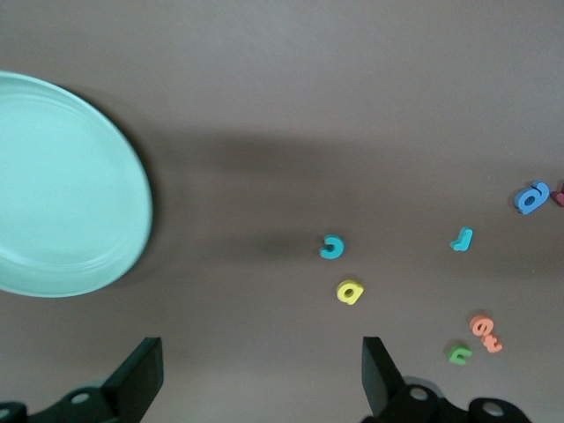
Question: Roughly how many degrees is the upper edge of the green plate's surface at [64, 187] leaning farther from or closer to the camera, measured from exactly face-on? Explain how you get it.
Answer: Normal (right, down, forward): (0.04, 0.36, -0.93)
Result: 20° closer to the camera

